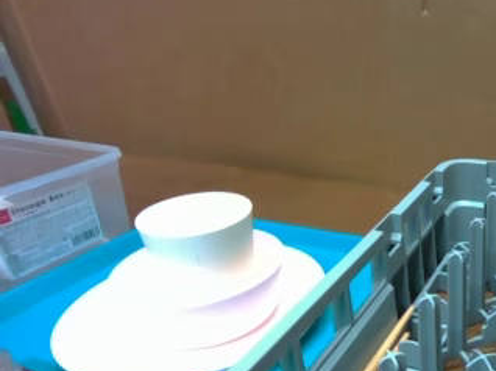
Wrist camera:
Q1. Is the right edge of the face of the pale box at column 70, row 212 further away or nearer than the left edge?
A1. Further away.

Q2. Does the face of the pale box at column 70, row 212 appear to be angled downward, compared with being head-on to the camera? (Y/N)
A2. Y

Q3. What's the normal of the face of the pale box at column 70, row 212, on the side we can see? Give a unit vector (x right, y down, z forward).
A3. x=0.79, y=0.20, z=-0.58

